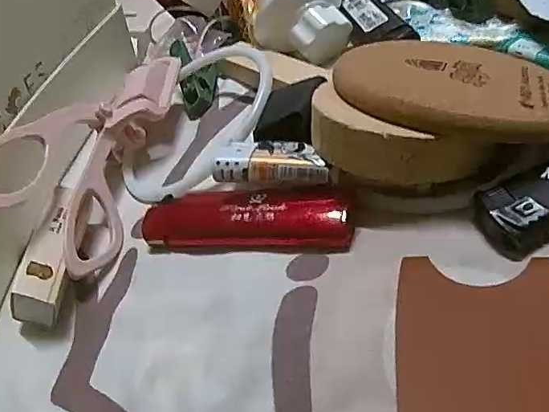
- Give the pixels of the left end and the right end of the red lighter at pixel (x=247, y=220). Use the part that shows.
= (x=141, y=223) and (x=354, y=221)
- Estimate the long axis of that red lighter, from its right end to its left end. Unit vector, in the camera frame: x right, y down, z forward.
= x=-0.93, y=-0.01, z=0.37
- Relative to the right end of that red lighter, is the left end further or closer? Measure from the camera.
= further
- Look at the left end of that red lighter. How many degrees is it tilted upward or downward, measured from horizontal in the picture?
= down by 1°
